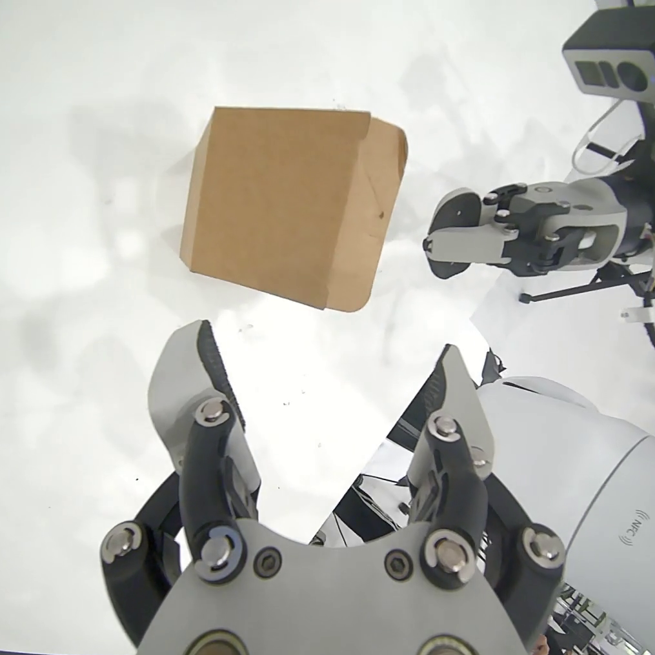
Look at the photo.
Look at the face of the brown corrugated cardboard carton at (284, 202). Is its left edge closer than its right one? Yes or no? No
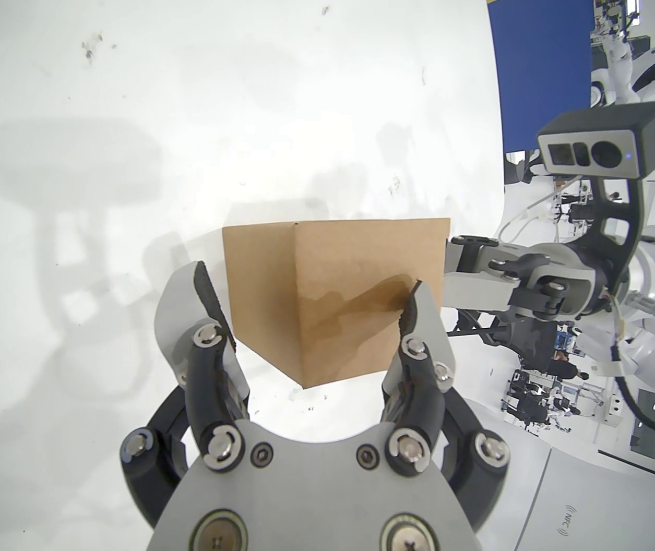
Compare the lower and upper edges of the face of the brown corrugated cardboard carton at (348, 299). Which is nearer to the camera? Upper
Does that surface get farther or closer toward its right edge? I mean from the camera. Farther
